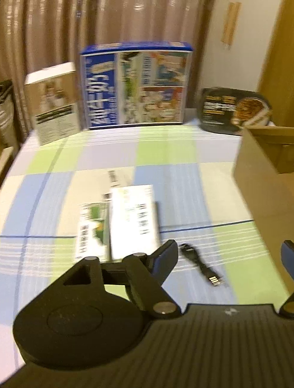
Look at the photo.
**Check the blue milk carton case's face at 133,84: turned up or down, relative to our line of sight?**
Down.

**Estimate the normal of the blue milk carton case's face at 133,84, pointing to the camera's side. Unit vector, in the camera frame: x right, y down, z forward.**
x=0.06, y=0.73, z=-0.68

